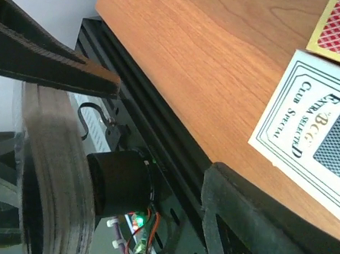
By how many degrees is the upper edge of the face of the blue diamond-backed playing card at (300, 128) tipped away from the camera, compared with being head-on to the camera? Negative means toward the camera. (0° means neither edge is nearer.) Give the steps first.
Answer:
Normal (right, down, forward): x=-0.79, y=0.04, z=-0.61
Result: -4
